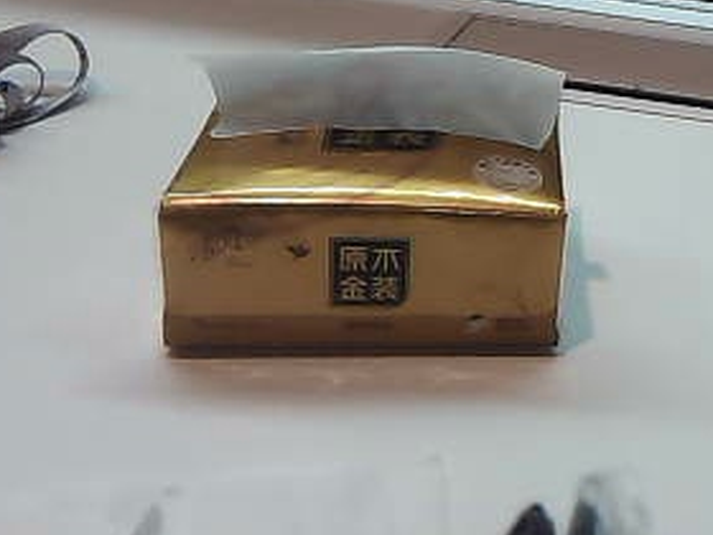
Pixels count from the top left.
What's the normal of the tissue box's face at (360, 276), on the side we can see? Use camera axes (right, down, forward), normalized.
x=-0.11, y=0.46, z=-0.88

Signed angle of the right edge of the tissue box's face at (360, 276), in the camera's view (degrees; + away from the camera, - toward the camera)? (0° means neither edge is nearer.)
-7

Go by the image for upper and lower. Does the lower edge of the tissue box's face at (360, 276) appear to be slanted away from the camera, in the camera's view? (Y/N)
Y

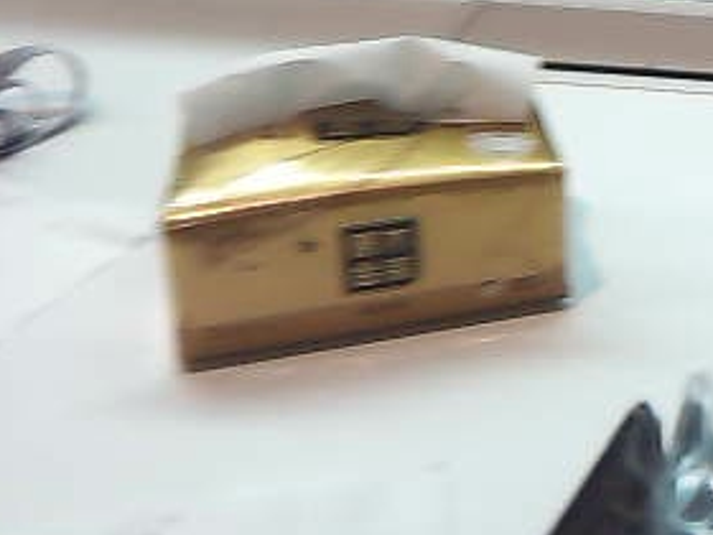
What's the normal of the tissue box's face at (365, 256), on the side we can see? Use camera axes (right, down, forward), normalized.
x=0.07, y=0.48, z=-0.87

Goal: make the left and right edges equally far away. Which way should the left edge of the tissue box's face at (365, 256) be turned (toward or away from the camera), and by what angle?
Turn it away from the camera by 5 degrees

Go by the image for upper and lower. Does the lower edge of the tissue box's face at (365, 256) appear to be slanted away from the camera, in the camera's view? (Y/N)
Y

